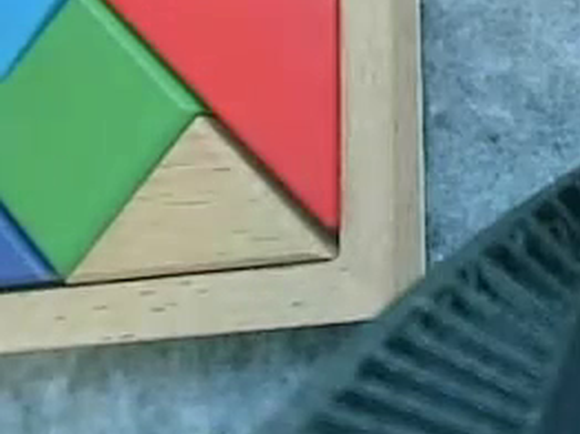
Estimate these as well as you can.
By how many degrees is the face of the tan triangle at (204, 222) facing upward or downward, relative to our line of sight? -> 0°
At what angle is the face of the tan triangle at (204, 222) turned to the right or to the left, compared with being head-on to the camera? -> Left by 40°
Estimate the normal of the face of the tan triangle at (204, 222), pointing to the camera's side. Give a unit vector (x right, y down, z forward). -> x=-0.60, y=0.01, z=-0.80
